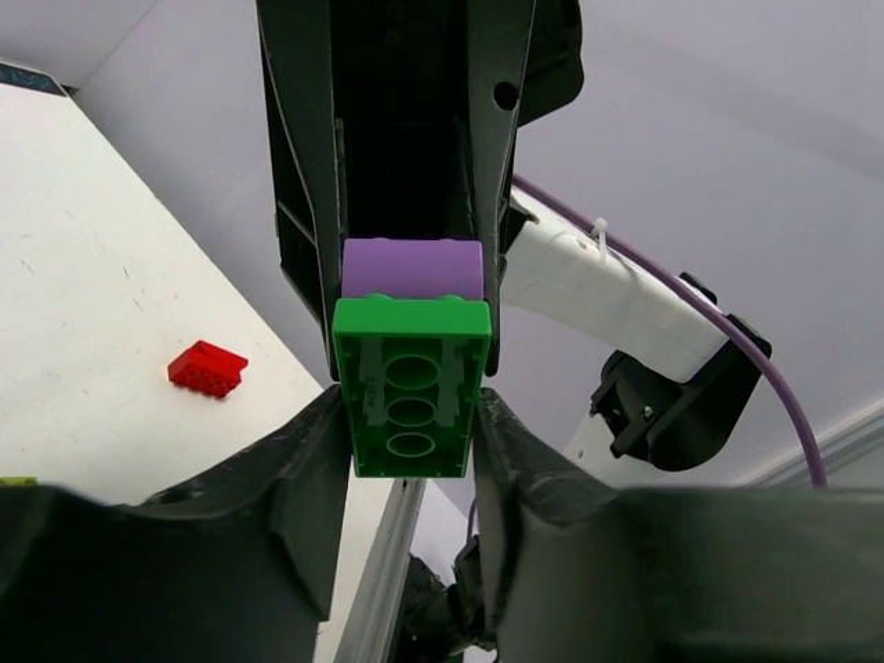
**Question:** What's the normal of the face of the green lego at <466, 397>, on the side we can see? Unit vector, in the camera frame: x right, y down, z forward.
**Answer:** x=0.04, y=0.70, z=-0.71

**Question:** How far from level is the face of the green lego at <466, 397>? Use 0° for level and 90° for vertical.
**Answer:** 78°

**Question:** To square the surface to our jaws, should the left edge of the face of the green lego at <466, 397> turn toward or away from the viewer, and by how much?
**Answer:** turn it away from the viewer by 2°

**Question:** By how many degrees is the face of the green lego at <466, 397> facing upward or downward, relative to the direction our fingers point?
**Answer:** upward by 5°

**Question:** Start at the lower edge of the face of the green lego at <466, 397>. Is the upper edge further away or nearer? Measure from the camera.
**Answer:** nearer

